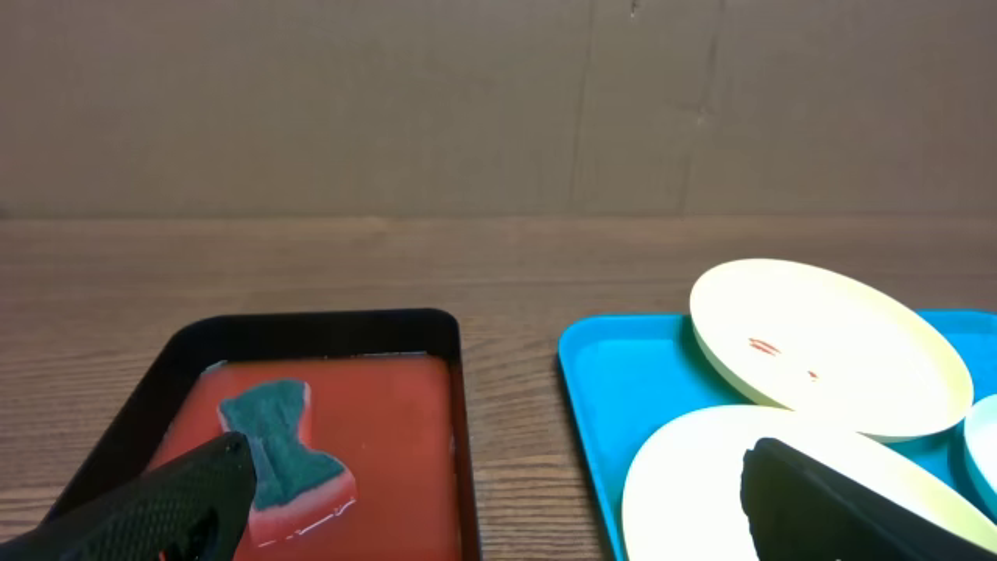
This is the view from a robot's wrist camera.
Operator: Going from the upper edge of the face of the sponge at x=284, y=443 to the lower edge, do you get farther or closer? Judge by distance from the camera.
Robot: Closer.
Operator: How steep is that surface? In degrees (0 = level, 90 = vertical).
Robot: 3°.
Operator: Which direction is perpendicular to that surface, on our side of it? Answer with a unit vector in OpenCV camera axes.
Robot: x=0.07, y=-0.84, z=-0.53
